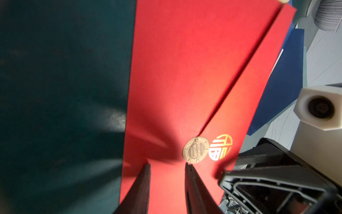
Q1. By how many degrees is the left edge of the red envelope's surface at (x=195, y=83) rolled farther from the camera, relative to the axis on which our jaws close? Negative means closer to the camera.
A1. -18

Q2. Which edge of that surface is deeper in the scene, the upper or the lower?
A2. the lower edge

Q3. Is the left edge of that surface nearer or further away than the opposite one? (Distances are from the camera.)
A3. nearer

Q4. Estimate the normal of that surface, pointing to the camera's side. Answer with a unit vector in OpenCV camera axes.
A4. [0.33, 0.42, -0.85]

